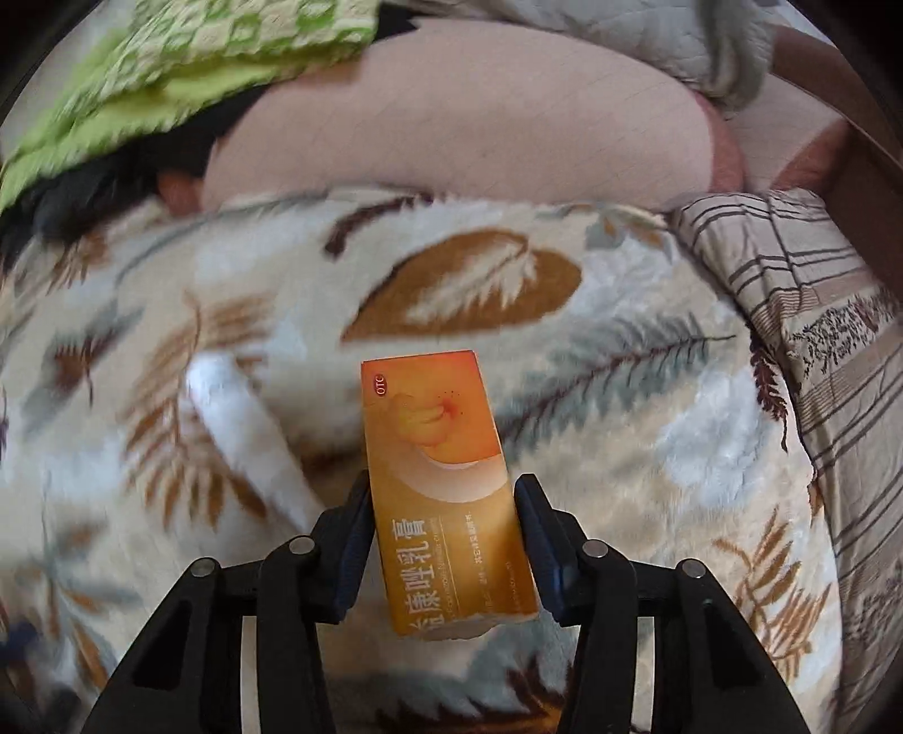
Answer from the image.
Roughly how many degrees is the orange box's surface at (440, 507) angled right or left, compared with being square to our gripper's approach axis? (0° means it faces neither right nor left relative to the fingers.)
Right by 4 degrees

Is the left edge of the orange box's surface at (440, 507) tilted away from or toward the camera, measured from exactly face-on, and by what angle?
Toward the camera by 3 degrees

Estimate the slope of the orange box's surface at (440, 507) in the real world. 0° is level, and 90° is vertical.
6 degrees

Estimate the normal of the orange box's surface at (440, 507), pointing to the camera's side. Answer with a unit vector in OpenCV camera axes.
(0.08, -0.51, -0.86)

